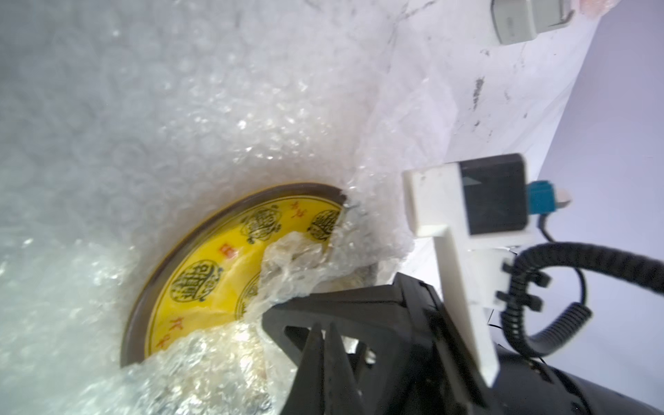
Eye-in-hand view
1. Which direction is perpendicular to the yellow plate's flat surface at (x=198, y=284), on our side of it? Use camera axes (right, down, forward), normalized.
(0.59, 0.38, -0.71)
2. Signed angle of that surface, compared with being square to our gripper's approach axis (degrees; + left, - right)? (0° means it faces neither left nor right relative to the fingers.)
-35
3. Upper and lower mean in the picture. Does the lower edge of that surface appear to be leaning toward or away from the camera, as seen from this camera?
away
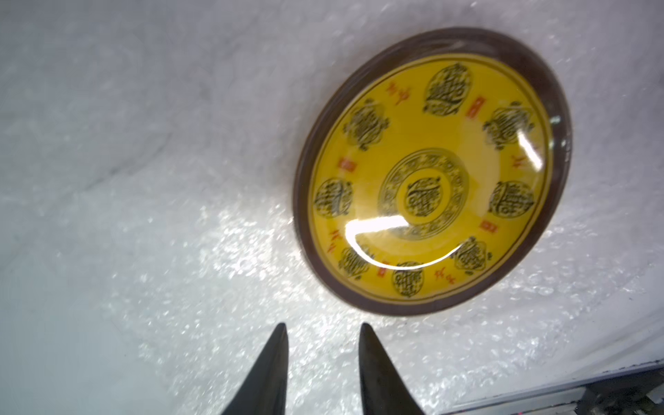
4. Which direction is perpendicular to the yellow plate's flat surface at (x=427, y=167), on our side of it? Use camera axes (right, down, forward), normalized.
(0.09, 0.40, -0.91)
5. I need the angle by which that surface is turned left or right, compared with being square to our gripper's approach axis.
5 degrees right
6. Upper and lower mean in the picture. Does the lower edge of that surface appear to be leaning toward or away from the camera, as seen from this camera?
away
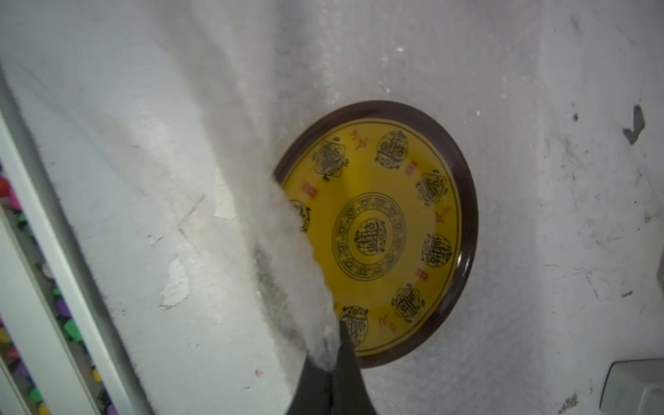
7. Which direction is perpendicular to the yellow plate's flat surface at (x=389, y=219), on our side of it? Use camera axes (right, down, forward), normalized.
(0.19, 0.10, -0.98)
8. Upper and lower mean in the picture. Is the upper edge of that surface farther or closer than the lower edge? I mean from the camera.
closer
